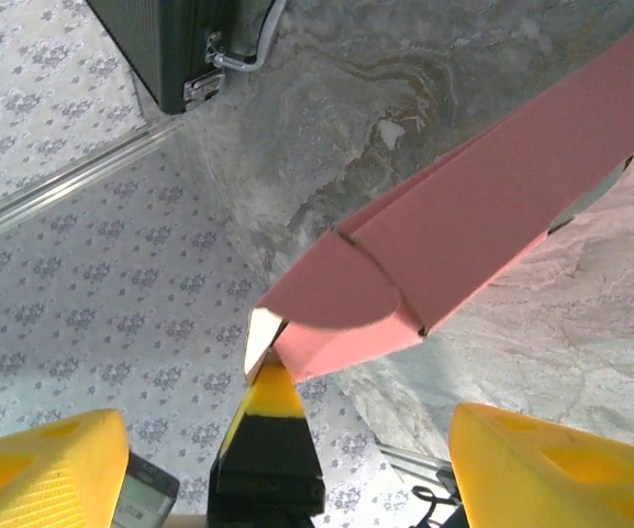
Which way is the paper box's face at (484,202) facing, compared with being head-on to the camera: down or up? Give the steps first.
Normal (right, down, forward): [0.16, -0.33, -0.93]
Result: up
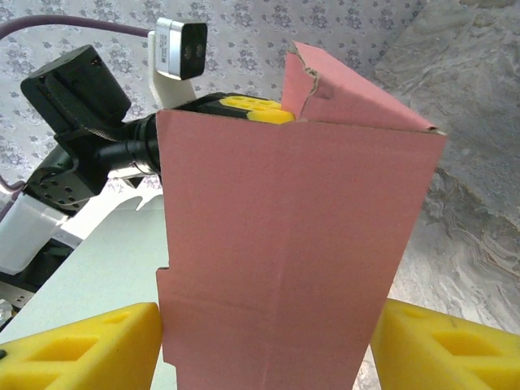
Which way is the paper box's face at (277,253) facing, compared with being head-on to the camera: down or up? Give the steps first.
Normal (right, down, forward): [-0.17, 0.37, -0.91]
Result: down
